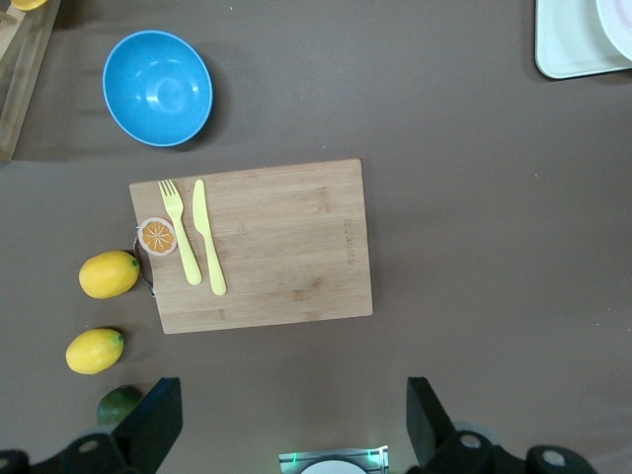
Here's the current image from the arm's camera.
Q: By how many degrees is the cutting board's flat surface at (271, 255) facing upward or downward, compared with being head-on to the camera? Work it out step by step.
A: Normal (right, down, forward): [-0.01, 0.25, -0.97]
Result: 18° downward
